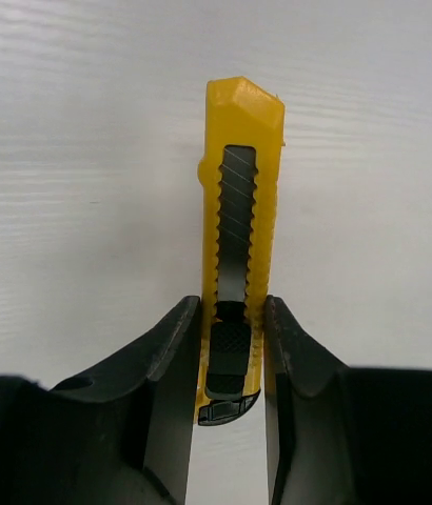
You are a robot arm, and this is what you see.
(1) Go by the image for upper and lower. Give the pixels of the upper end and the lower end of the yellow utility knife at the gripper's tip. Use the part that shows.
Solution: x=246, y=77 and x=227, y=425
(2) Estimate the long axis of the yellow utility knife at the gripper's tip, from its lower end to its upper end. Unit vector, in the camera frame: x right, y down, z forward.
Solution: (0.03, -0.92, -0.38)
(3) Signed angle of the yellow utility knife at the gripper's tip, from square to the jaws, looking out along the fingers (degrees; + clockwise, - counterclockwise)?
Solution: 4
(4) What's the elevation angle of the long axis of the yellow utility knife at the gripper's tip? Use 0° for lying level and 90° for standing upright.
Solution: 6 degrees.
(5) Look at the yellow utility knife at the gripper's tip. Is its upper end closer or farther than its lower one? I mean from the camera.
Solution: Closer.
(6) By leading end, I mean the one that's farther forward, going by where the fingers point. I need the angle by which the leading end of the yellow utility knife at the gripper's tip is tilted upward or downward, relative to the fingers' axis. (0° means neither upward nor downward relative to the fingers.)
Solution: 63 degrees upward.
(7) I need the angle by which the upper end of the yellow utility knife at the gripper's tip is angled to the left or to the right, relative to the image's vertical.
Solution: 3 degrees to the right.
